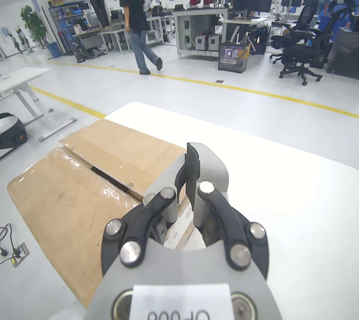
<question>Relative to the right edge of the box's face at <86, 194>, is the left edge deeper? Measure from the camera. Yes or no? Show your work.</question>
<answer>Normal (right, down, forward): x=-0.12, y=-0.64, z=-0.76
Result: Yes</answer>
